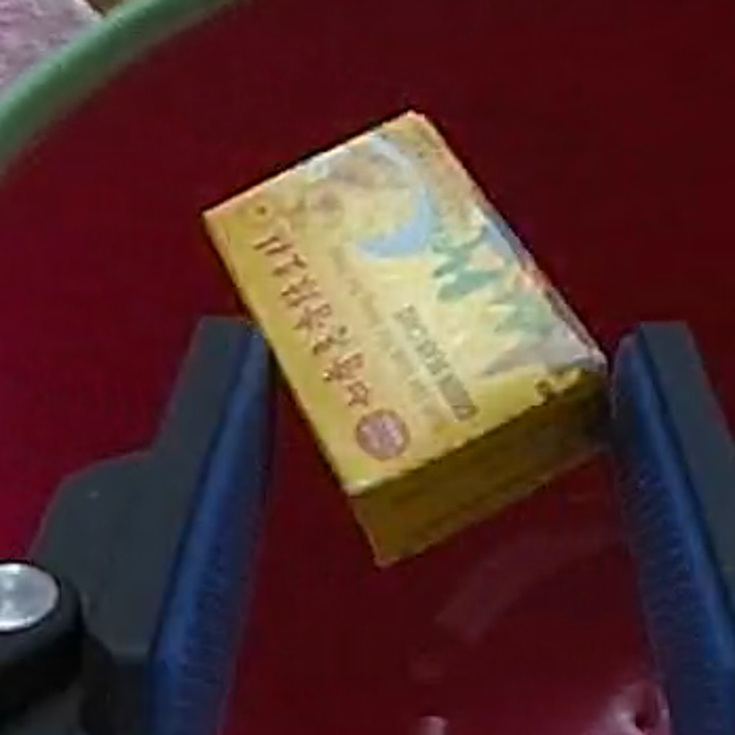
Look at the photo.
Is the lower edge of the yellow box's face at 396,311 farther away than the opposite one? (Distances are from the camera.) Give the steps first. Normal (right, down, forward): [-0.20, -0.53, -0.83]
Result: No
